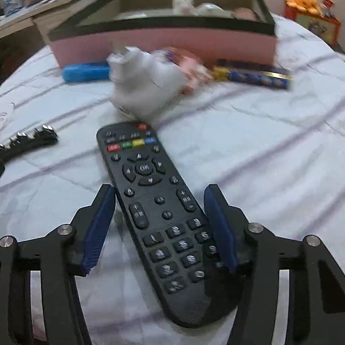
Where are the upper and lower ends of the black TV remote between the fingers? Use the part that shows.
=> (122, 119) and (211, 322)
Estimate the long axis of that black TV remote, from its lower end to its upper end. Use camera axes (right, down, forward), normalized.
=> x=-0.39, y=-0.75, z=0.53
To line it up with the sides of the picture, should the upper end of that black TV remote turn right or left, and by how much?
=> Turn it 24° right
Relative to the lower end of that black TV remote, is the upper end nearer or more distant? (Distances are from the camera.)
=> More distant
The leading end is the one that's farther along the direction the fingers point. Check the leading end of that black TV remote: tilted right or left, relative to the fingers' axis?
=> Left
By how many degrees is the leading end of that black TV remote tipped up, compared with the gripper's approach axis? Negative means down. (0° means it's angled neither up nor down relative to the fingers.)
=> 29
